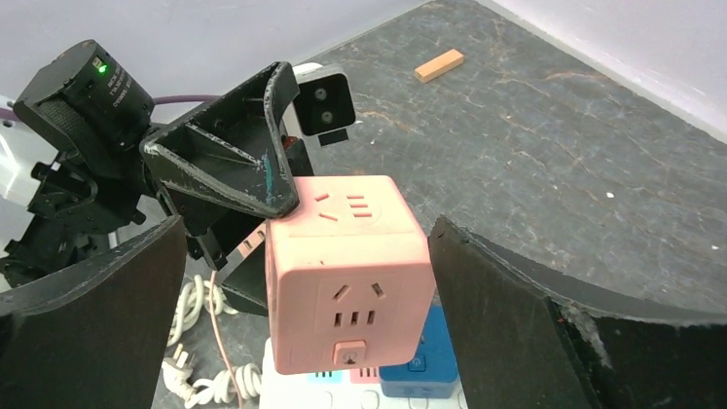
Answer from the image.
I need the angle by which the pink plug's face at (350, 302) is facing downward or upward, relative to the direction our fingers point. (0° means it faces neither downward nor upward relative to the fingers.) Up by 21°
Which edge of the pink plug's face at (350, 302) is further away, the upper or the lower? Lower
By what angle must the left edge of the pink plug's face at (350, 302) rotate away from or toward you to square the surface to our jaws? Turn it away from me by 8°
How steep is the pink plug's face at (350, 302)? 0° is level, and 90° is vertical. 71°
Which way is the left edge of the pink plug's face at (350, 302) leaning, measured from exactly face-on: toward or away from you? Toward
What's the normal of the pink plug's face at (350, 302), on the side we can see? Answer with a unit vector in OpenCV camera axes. x=0.25, y=0.55, z=-0.80
